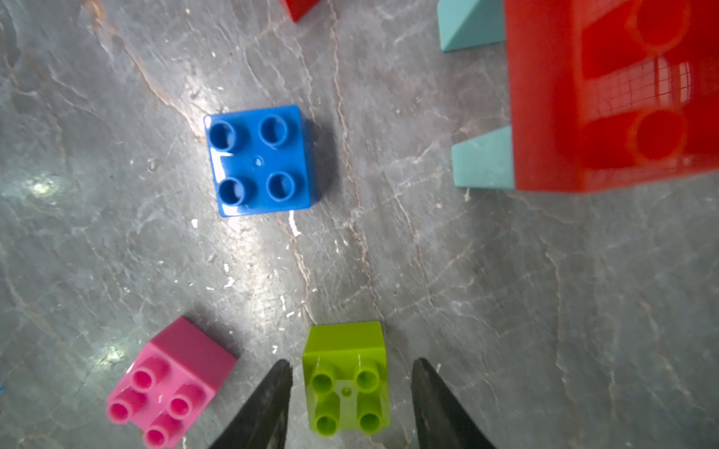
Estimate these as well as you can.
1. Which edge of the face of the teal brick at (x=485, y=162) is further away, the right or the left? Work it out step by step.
Normal (right, down, forward): x=-0.99, y=0.16, z=0.00
Result: left
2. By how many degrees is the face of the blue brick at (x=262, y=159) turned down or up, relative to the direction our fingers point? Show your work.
Normal (right, down, forward): x=0.03, y=0.15, z=-0.99
Fingers: x=-0.02, y=-0.45, z=0.89
Result: 18° up
